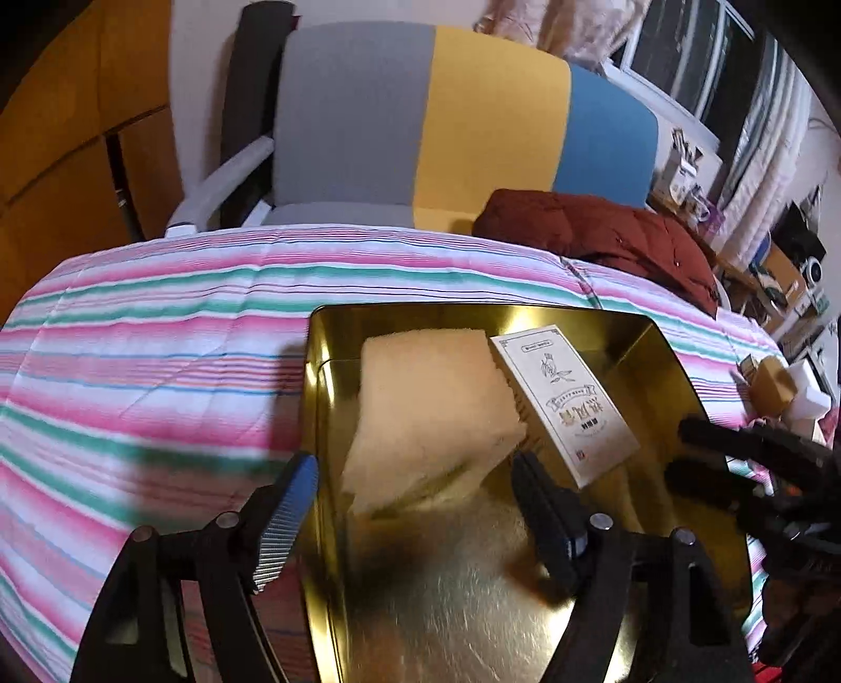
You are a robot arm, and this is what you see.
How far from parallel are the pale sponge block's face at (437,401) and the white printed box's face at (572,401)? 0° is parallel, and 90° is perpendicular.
6°
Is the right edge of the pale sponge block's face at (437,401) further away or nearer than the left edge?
further away
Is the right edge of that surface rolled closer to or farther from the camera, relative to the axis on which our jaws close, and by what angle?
8° farther
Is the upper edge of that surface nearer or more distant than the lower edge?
more distant
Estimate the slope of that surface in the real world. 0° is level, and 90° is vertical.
2°
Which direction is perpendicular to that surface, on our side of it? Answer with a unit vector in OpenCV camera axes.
x=0.17, y=-0.63, z=-0.76
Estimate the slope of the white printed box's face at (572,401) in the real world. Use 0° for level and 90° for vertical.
3°
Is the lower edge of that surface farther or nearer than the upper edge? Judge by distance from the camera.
nearer
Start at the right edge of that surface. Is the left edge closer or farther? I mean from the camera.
closer
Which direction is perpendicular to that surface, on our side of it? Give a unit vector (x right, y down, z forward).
x=0.08, y=-0.66, z=-0.74
